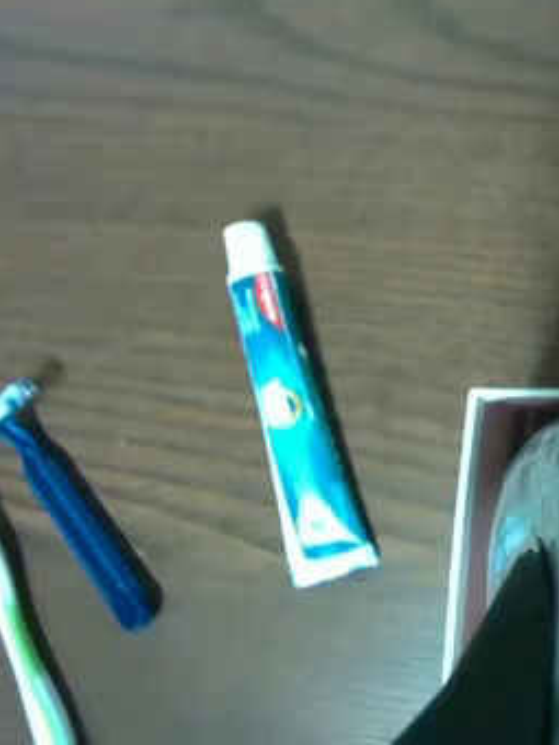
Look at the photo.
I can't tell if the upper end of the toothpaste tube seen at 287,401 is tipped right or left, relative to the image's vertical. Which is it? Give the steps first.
Ends: upper 240,221; lower 334,579
Result: Left
